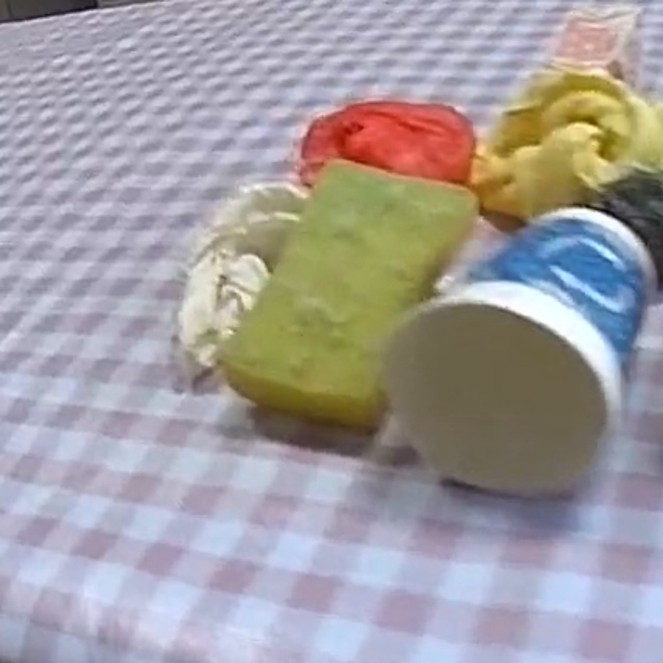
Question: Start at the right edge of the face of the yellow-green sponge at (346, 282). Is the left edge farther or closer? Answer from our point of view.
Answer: Farther.

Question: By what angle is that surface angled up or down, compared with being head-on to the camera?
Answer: Up by 37 degrees.

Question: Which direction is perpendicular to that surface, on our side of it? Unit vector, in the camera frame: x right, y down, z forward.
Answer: x=-0.23, y=-0.55, z=-0.80

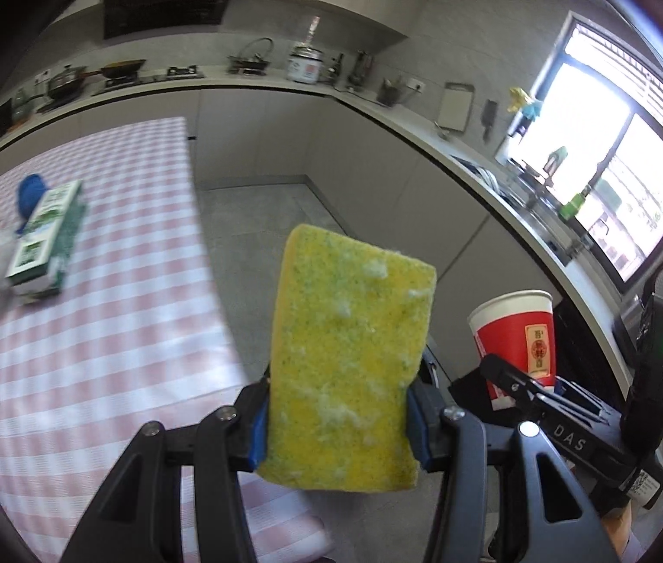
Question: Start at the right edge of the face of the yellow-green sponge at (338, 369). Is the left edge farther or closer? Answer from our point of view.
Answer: Closer.

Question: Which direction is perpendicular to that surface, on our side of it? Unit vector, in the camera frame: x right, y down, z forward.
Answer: x=0.23, y=-0.25, z=-0.94

